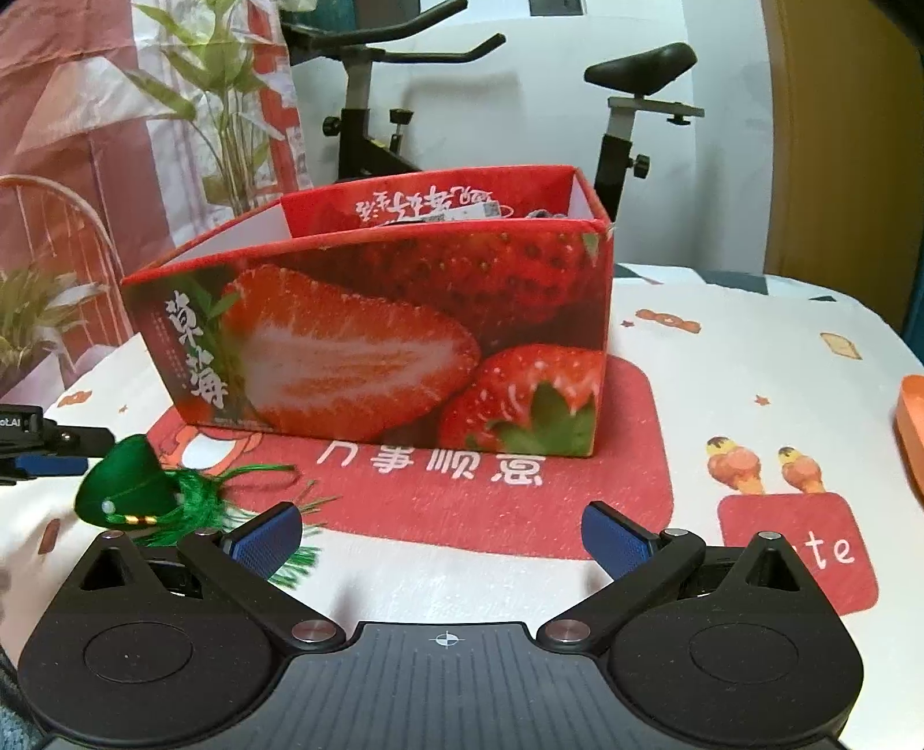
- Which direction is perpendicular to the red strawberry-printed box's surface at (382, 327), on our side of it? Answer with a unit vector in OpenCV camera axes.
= (-0.20, 0.56, -0.81)
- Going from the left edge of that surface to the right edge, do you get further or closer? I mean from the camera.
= closer
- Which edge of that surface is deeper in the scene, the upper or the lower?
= lower
